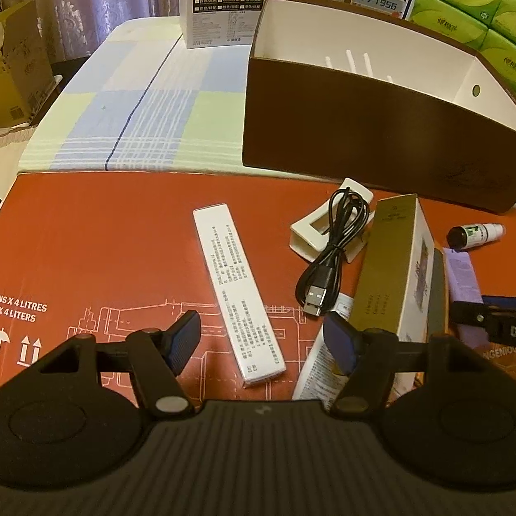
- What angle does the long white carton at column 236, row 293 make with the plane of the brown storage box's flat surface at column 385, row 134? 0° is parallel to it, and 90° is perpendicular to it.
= 66 degrees
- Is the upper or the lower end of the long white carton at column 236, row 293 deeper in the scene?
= The upper end
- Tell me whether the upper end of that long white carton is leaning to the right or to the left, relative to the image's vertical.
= To the left
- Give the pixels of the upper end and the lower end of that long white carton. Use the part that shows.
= column 208, row 205 and column 267, row 379
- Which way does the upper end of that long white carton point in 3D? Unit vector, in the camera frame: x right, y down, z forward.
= (-0.33, -0.84, 0.43)
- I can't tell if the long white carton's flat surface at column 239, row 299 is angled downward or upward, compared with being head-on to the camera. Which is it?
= Upward
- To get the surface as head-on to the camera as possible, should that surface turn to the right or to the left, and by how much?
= Turn it 1 degree to the left
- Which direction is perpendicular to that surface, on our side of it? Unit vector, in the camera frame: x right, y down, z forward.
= (0.07, -0.48, -0.88)
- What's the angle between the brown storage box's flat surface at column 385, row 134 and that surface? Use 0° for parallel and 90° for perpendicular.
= 87 degrees
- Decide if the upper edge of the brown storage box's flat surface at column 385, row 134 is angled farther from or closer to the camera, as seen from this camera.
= Closer to the camera
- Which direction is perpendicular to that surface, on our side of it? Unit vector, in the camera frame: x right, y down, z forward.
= (-0.09, 0.90, -0.44)
